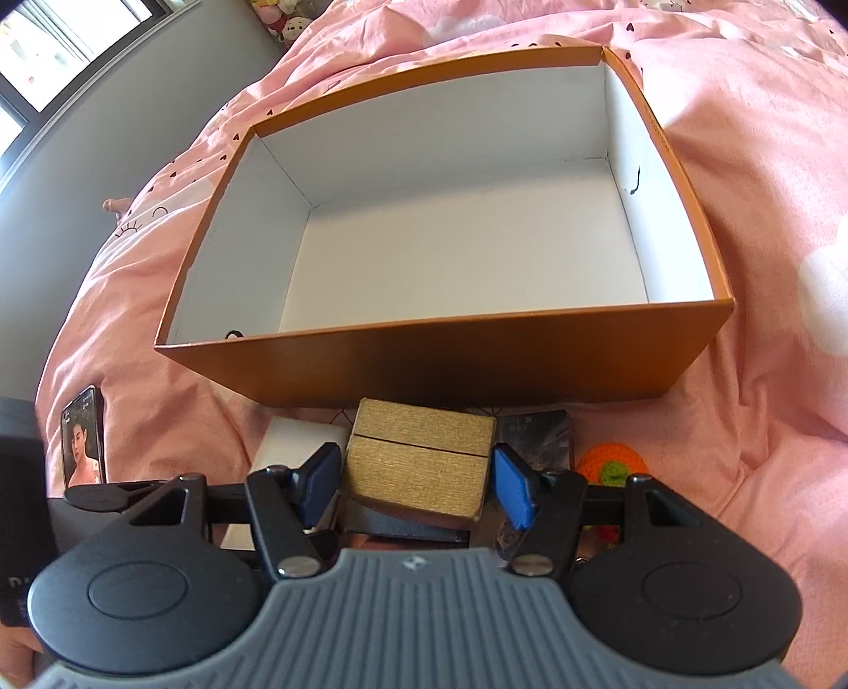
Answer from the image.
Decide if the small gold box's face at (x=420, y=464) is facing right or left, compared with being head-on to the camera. left
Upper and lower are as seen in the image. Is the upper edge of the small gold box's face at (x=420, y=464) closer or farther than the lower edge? farther
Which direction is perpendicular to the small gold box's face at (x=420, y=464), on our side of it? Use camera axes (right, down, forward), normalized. [-0.17, -0.61, -0.78]
